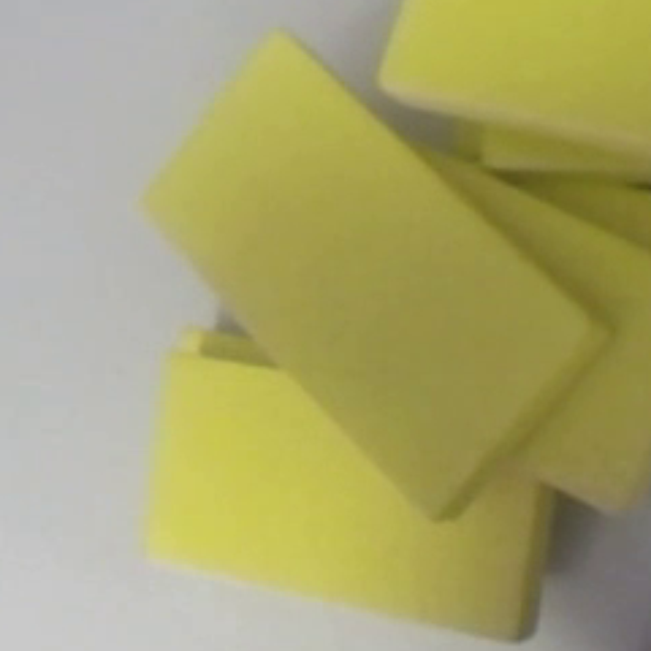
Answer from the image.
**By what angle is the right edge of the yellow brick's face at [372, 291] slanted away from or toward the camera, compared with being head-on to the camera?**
toward the camera by 24 degrees

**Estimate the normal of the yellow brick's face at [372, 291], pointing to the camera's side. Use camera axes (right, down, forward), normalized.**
(-0.44, -0.11, -0.89)

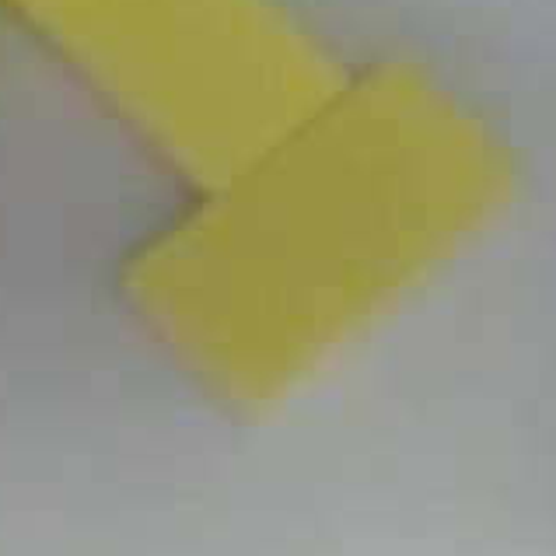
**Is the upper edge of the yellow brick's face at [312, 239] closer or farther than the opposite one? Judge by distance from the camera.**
farther

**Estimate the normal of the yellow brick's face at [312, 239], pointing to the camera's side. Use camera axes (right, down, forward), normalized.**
(0.08, -0.32, -0.94)

